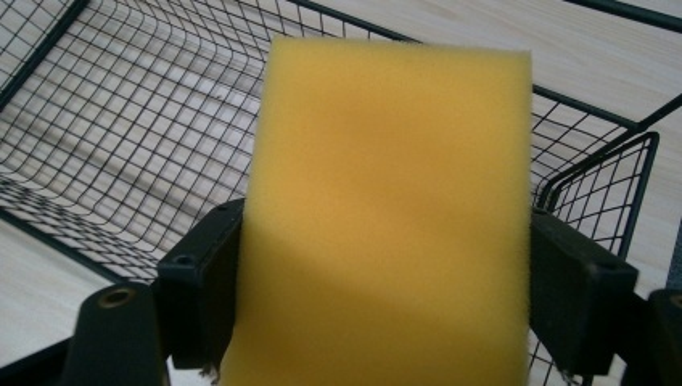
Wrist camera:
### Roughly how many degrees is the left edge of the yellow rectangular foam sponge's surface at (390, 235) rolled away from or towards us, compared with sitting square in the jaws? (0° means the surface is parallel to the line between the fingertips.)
away by 3 degrees

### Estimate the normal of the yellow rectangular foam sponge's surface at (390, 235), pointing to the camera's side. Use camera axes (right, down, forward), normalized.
[-0.04, -0.10, -0.99]

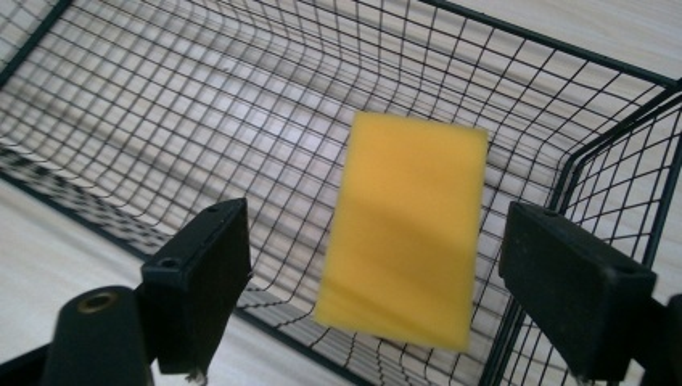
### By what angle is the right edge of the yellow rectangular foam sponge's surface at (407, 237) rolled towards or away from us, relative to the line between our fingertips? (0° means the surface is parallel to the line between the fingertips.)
towards by 5 degrees

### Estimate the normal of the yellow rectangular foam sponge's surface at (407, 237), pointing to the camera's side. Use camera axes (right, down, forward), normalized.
[-0.08, -0.27, -0.96]

